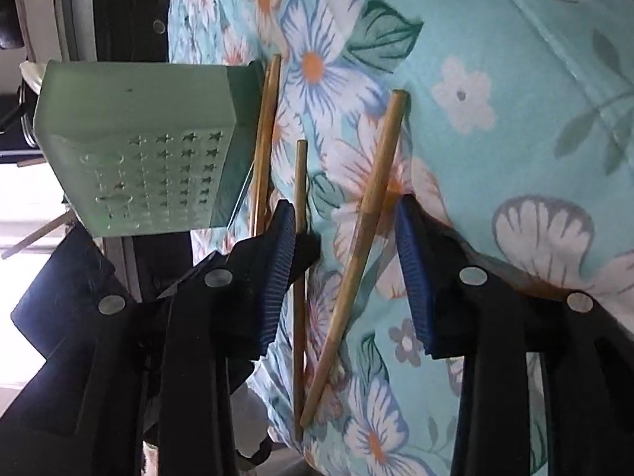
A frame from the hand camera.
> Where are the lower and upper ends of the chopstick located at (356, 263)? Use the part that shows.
(303, 430) and (401, 89)
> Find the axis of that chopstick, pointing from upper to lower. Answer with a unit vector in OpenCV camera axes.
x=-0.14, y=0.75, z=0.65
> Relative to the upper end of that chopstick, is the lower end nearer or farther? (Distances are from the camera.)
farther
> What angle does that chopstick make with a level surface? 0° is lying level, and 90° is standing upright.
1°
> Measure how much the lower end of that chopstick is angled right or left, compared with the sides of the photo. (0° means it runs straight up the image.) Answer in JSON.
{"direction": "left", "degrees": 16}
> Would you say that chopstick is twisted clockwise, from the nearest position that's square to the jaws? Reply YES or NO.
YES
